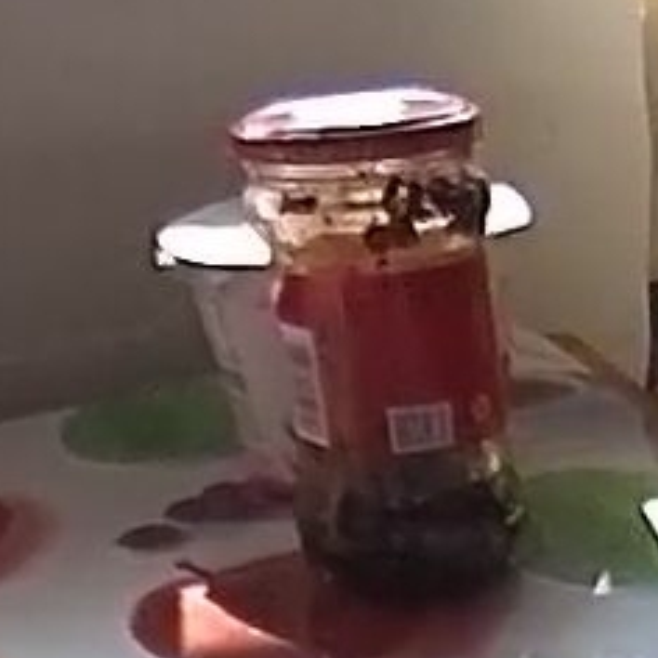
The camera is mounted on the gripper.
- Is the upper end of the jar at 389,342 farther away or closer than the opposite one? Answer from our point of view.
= Closer
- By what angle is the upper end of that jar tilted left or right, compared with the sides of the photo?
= Left by 5 degrees
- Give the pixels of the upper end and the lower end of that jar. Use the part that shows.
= 364,89 and 406,597
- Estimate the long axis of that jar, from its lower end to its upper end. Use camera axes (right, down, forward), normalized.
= [-0.07, -0.96, -0.28]
